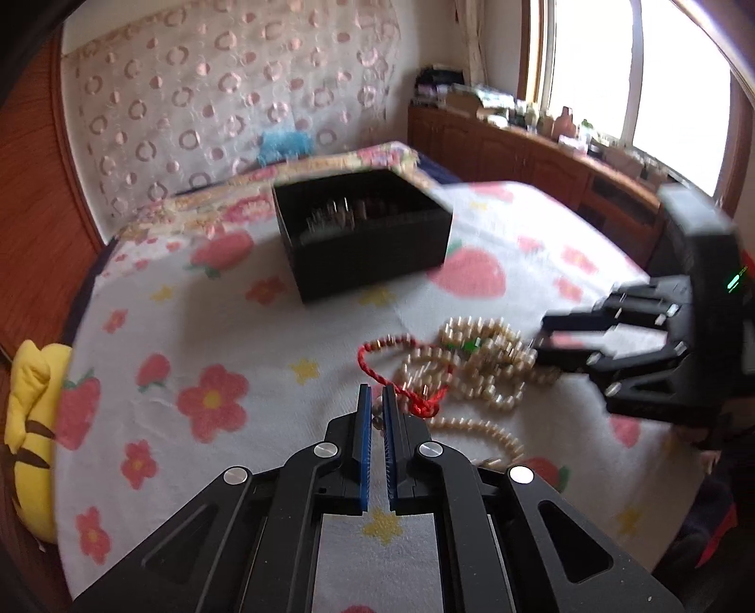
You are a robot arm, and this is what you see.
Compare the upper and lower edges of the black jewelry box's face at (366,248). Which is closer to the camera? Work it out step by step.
Normal (right, down, forward): x=0.40, y=0.66, z=-0.64
Result: upper

